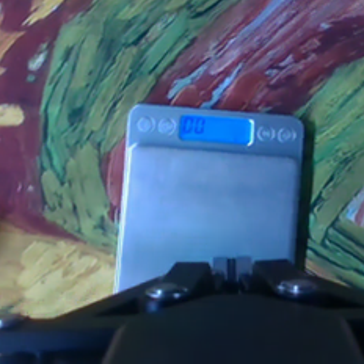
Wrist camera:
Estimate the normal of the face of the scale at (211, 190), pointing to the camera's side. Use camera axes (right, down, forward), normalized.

[-0.07, 0.08, -0.99]

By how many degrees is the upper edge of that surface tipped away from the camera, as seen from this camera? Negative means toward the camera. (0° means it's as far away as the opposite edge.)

-5

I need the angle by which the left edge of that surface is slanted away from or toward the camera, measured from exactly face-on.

away by 2 degrees

